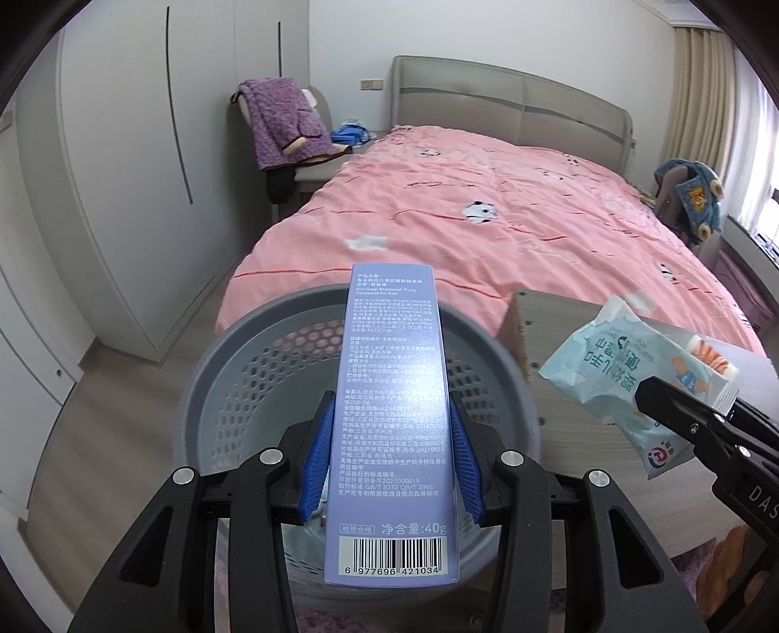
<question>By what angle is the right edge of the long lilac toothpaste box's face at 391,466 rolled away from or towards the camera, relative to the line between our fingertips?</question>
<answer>away by 2°</answer>
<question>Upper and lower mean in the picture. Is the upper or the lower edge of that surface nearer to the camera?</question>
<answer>lower</answer>
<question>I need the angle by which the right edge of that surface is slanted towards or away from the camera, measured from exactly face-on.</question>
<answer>away by 3°</answer>
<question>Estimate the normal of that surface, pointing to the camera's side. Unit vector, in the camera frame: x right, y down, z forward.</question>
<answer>(0.05, -0.70, -0.71)</answer>
